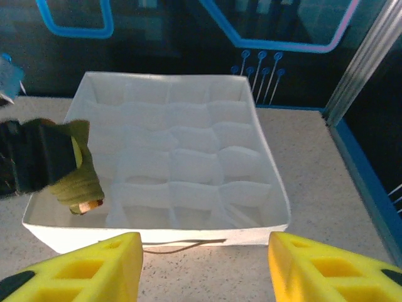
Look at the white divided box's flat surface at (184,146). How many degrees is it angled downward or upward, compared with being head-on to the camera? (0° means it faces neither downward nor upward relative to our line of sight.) 38 degrees up.
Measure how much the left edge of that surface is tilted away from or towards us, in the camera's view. 0 degrees.
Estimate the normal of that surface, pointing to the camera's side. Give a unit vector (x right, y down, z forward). [0.05, -0.60, -0.80]
